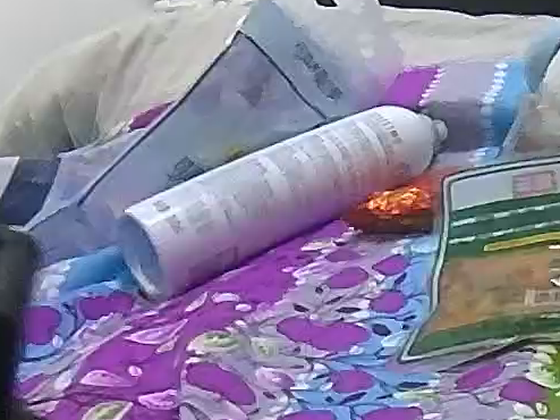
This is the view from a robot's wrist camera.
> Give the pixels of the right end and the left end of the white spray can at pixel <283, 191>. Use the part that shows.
<443, 125> and <129, 270>
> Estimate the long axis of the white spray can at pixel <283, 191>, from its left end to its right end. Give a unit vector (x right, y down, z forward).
x=0.79, y=-0.37, z=0.49
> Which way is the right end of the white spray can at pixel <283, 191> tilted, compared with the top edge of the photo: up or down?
Up
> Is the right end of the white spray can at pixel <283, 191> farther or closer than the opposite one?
Farther
